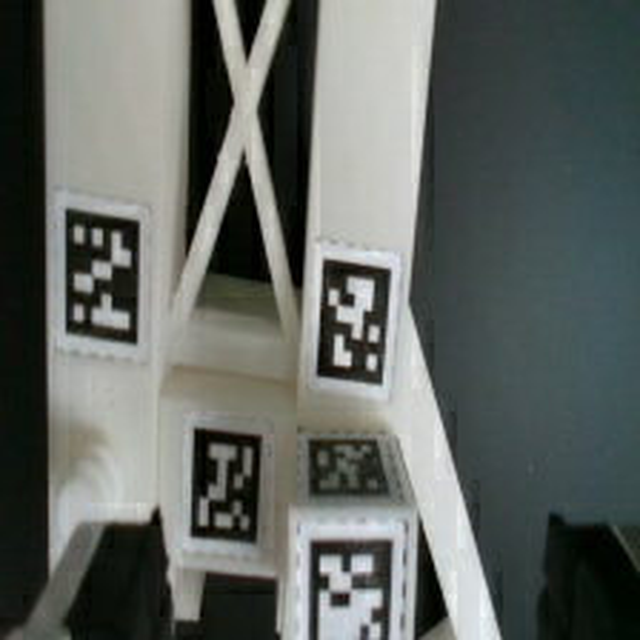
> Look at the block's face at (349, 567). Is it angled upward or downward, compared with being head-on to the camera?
downward
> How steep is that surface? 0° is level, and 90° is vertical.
1°
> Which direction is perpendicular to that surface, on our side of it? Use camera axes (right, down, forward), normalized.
[0.04, 0.24, -0.97]
